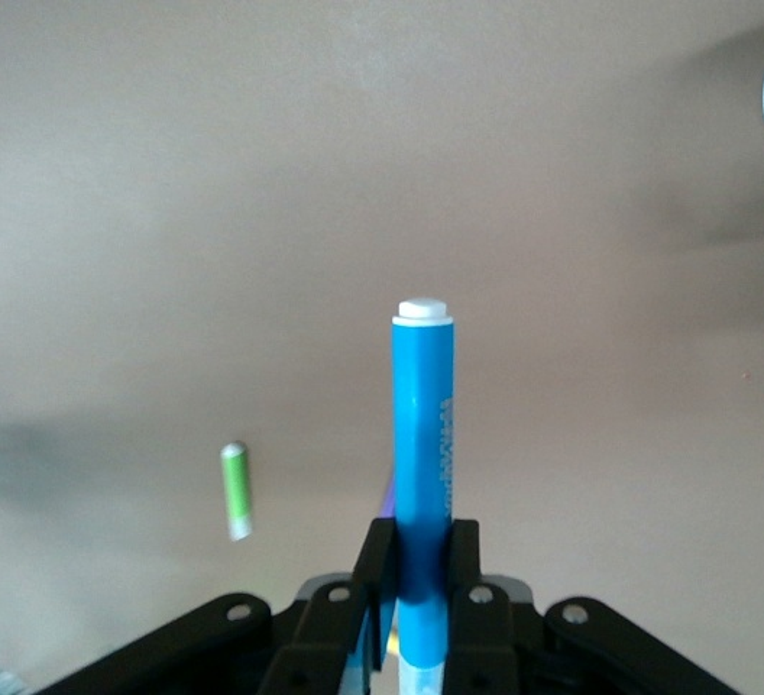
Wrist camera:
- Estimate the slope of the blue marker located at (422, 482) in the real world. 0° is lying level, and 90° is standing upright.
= 21 deg
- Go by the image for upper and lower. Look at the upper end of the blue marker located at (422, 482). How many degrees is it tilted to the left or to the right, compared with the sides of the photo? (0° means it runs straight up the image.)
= 1 deg right
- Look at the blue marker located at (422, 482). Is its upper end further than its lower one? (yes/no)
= no
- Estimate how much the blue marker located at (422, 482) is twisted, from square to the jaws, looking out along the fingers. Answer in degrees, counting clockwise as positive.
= 2
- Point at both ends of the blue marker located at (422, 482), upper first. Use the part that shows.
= (425, 298) and (419, 694)
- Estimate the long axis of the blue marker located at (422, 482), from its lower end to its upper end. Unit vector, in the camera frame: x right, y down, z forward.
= x=0.00, y=-0.98, z=-0.18
